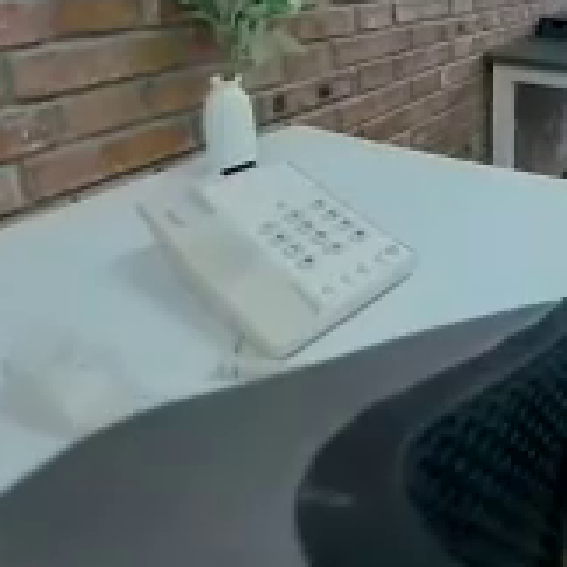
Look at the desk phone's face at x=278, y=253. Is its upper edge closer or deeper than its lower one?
Deeper

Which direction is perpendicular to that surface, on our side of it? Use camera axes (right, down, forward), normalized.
x=-0.01, y=-0.70, z=-0.71

